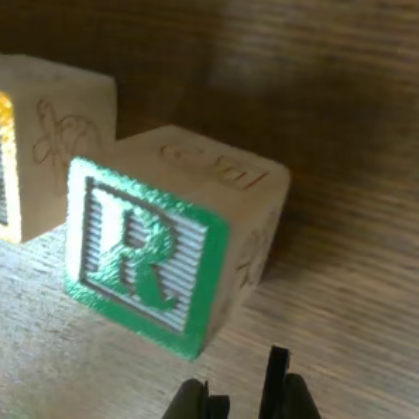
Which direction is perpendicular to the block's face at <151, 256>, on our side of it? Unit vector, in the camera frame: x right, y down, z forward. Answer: (-0.43, 0.32, -0.84)
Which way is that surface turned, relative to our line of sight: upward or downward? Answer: down
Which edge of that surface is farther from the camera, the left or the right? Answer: left
